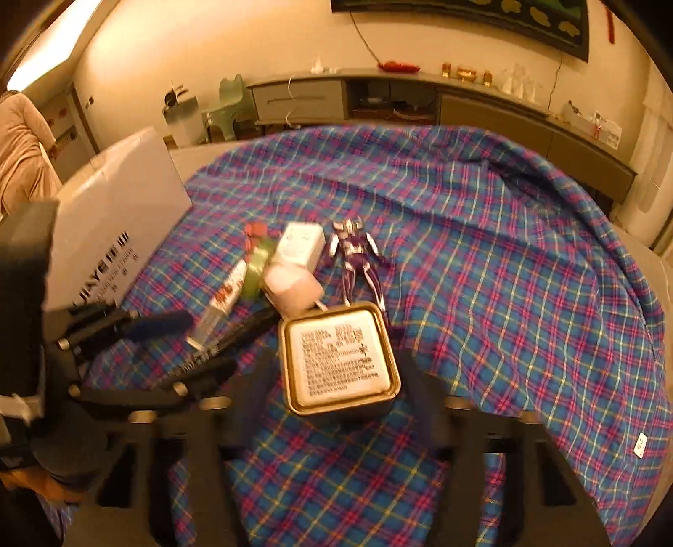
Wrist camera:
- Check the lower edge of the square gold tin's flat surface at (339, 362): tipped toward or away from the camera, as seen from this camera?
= Toward the camera
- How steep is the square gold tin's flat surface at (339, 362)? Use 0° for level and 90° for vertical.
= 4°
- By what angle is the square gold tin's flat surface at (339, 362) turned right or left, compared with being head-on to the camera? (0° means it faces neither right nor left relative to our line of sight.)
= Left by 5°
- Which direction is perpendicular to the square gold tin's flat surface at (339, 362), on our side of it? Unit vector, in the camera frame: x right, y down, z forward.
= [-0.09, -0.59, -0.81]
